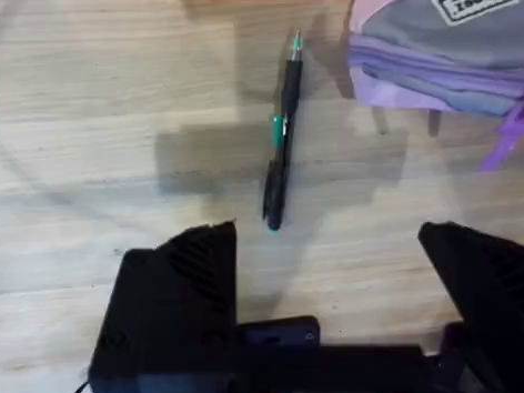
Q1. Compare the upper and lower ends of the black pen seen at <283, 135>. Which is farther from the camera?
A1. lower

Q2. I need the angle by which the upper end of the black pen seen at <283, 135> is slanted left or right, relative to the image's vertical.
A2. right by 9°

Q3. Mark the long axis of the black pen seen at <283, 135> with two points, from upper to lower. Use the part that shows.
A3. <299, 31> and <269, 229>

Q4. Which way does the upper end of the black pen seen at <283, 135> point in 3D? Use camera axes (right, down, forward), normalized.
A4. [0.13, -0.92, -0.37]

